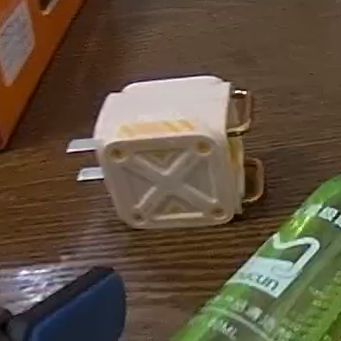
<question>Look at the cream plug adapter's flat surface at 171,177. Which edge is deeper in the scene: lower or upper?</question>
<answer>Lower</answer>
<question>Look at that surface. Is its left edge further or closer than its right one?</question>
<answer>Further</answer>
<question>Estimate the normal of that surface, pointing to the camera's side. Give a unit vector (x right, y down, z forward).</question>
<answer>x=-0.13, y=0.64, z=-0.76</answer>
